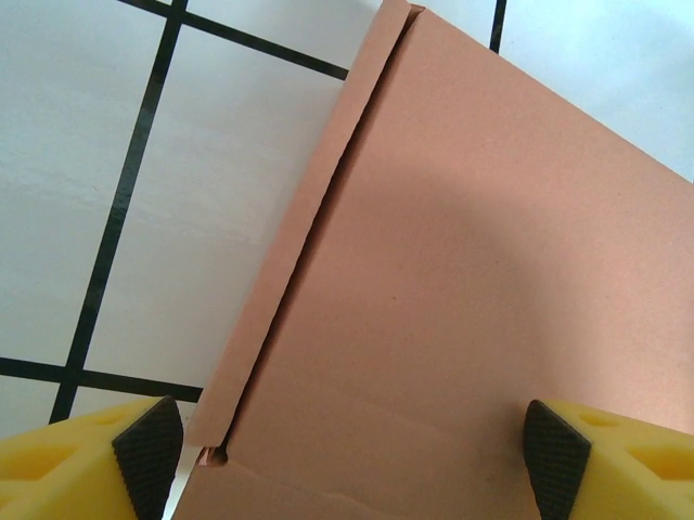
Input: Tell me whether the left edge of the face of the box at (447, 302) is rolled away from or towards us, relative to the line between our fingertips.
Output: Towards us
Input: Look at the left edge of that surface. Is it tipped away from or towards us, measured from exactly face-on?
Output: Towards us
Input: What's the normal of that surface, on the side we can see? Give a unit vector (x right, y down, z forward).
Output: [0.27, -0.05, -0.96]
